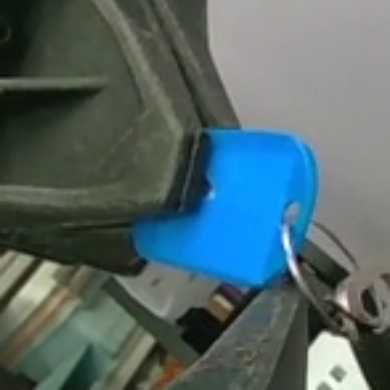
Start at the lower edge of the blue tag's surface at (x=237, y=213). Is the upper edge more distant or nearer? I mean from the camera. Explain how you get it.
Normal (right, down, forward): [-0.79, -0.25, -0.56]
Result: More distant
